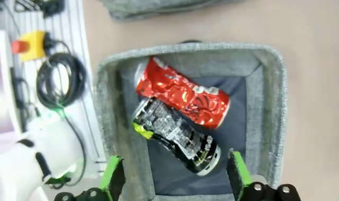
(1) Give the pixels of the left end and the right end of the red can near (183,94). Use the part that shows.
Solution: (142,72) and (224,117)
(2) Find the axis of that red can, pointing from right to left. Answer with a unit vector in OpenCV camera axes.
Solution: (-0.88, -0.48, 0.03)
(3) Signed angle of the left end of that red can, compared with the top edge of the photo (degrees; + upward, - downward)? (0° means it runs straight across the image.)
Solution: 29
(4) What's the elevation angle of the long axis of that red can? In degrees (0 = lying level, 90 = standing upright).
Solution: 0 degrees
